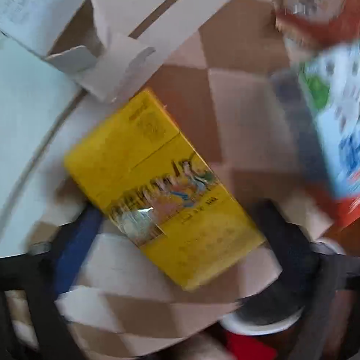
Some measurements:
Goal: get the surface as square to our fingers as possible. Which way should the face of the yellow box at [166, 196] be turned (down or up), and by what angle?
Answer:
turn it 8 degrees down
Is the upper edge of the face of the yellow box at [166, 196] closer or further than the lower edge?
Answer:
closer
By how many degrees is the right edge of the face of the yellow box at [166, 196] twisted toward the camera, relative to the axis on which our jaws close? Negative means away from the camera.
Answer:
0
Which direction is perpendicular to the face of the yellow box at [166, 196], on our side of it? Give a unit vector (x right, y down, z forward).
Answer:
[0.00, 0.29, -0.96]
